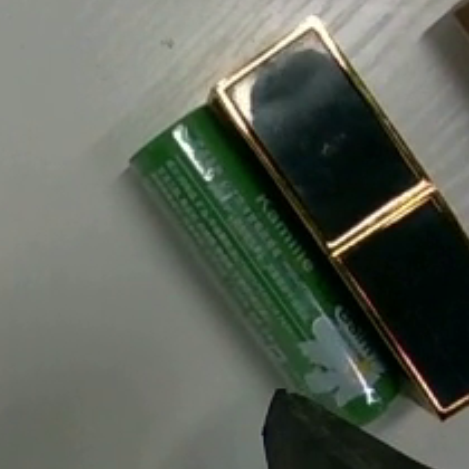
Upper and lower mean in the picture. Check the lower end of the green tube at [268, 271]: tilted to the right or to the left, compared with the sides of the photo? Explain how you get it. Ends: lower [373, 419]; upper [167, 129]
Result: To the right.
